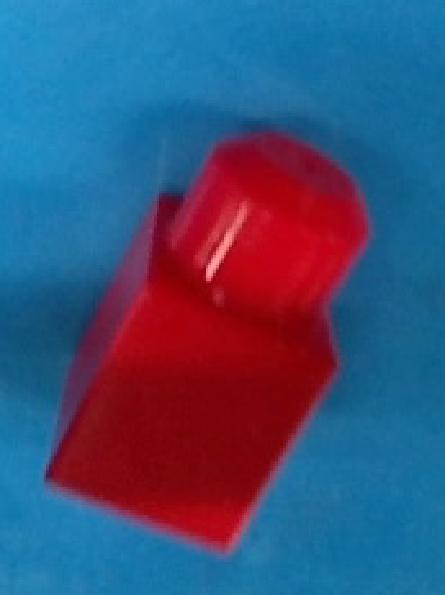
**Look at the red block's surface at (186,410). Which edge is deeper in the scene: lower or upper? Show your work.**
Normal (right, down, forward): (0.01, 0.45, -0.89)
Result: lower

